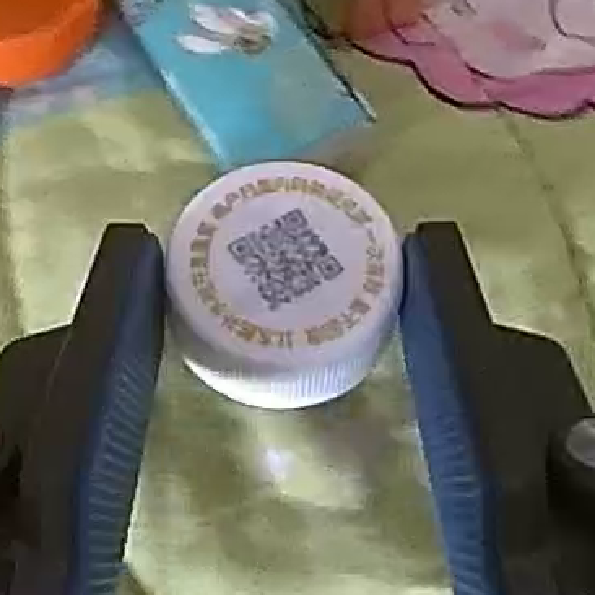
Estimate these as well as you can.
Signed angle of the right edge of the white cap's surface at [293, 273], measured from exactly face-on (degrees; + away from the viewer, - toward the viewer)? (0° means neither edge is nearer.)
0
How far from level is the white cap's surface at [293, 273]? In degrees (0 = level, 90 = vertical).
7°
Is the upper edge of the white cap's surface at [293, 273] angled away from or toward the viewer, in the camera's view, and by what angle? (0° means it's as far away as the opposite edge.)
away from the viewer by 23°
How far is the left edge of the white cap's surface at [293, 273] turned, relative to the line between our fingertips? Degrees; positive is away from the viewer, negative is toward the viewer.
1
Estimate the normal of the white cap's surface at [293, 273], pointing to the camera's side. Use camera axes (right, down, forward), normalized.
x=0.00, y=-0.37, z=-0.93
